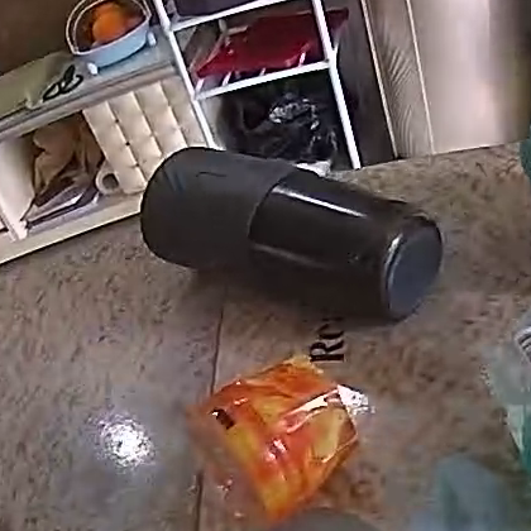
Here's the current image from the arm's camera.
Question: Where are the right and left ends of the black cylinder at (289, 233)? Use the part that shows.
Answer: (432, 286) and (146, 187)

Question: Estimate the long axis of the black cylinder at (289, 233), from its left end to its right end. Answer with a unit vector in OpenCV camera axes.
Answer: (0.78, 0.31, -0.55)

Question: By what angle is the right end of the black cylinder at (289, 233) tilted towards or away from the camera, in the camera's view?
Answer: 34° towards the camera

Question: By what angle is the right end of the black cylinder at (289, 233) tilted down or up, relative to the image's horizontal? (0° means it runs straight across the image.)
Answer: 19° down

